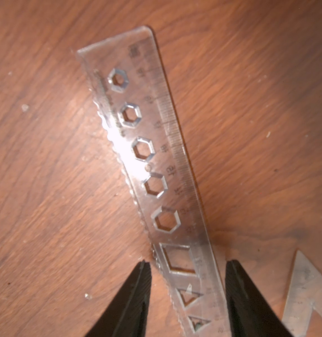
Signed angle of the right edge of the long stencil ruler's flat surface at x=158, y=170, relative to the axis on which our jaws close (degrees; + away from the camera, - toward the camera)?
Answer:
-2
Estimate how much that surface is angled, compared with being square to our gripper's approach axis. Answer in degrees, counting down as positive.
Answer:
-8
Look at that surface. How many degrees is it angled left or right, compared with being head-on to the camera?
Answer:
12 degrees left.
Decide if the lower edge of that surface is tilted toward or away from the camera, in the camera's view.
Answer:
Away.
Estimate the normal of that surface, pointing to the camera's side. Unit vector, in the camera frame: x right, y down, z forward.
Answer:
[-0.19, 0.32, -0.93]
